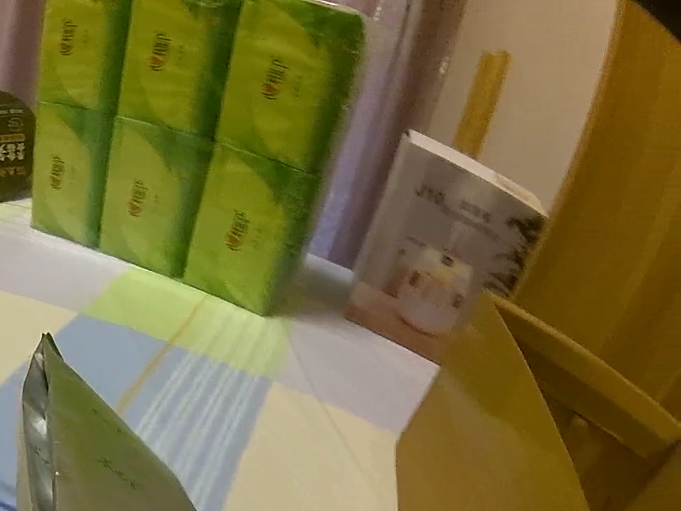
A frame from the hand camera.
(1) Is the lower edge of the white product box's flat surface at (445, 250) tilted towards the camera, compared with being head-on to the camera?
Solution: no
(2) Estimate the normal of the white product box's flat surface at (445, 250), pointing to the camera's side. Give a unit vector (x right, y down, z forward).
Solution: (-0.11, 0.25, -0.96)
